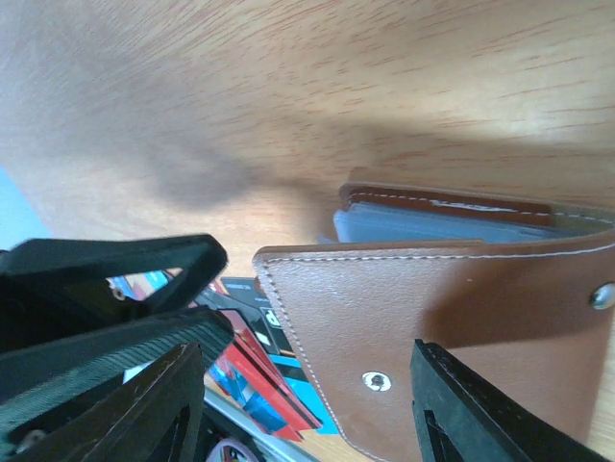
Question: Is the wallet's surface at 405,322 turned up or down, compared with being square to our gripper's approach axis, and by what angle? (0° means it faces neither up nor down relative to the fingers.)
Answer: 13° down

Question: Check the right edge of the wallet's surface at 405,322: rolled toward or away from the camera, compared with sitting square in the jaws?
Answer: toward

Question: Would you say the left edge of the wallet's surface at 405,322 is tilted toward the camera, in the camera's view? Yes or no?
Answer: no

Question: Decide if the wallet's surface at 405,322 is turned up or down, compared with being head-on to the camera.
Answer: down

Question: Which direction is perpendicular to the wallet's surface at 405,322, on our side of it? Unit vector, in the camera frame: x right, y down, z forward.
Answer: x=-0.36, y=0.59, z=-0.72

